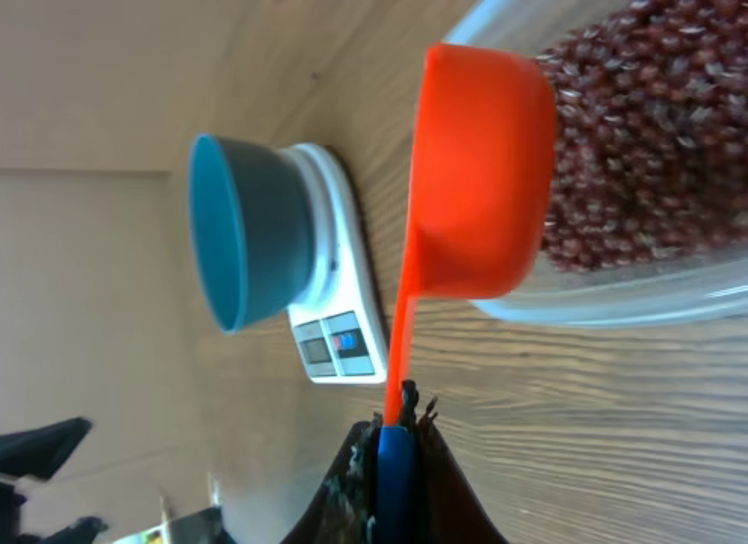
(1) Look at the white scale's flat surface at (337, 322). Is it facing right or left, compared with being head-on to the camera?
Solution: Left.
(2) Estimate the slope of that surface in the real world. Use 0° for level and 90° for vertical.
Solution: 5°.
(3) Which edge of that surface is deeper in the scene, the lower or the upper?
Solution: The lower edge.
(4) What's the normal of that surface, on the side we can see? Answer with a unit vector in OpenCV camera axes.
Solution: [-0.82, 0.21, -0.53]
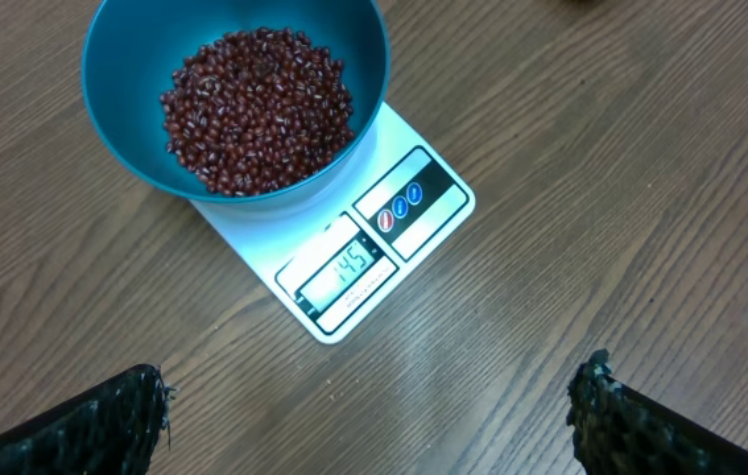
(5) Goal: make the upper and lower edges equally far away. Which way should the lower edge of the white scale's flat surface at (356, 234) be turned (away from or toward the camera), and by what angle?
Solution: Turn it 9° away from the camera.
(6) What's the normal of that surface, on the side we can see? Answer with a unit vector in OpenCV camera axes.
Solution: [0.09, -0.15, -0.99]
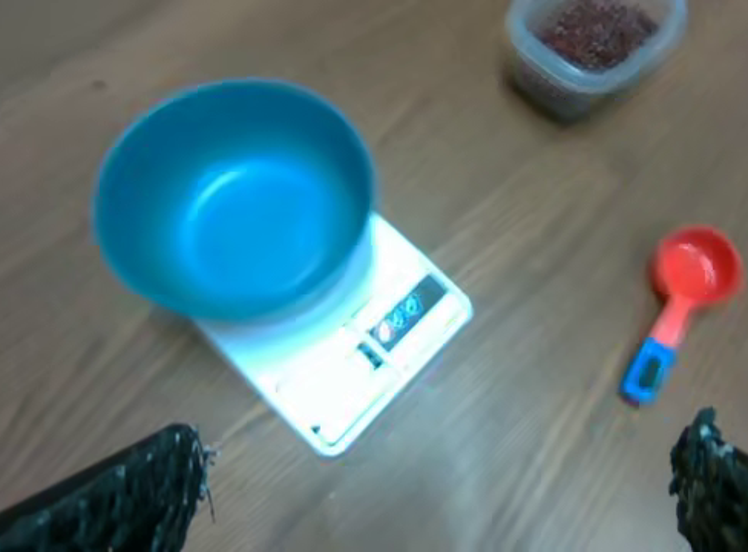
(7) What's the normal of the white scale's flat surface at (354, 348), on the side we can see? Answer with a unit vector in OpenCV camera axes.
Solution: [0.04, -0.29, -0.96]
